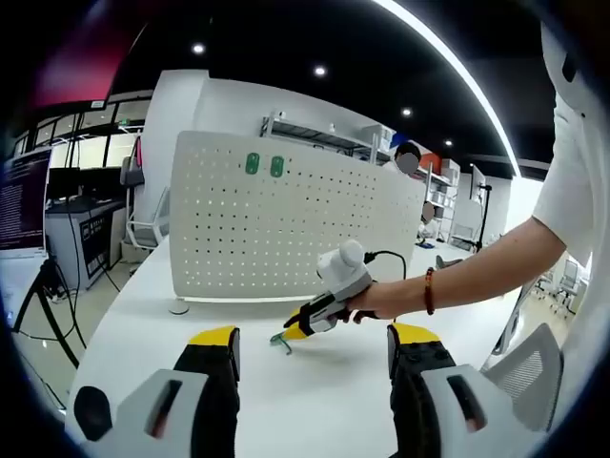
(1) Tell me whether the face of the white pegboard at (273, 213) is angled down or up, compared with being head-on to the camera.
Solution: Down
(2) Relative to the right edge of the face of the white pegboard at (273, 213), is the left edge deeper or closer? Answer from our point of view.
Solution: Closer
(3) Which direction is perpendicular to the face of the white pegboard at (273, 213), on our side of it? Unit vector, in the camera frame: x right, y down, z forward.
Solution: [0.36, 0.23, -0.90]
